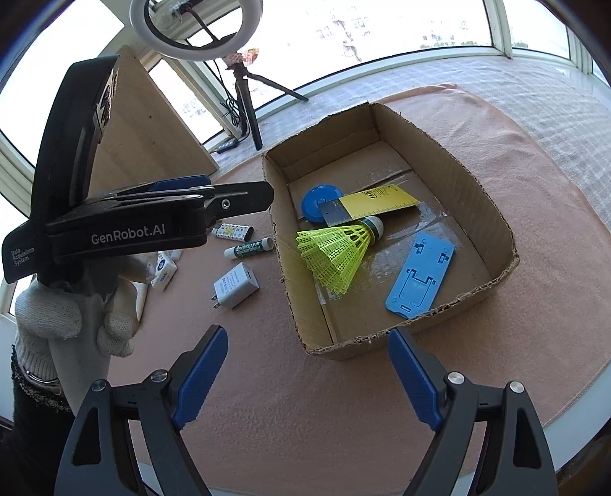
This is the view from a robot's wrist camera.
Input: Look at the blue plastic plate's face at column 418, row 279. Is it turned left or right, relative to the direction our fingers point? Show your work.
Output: Normal (right, down, forward): [-0.45, -0.40, -0.80]
Fingers: [0.00, -0.19, 0.98]
Result: Left
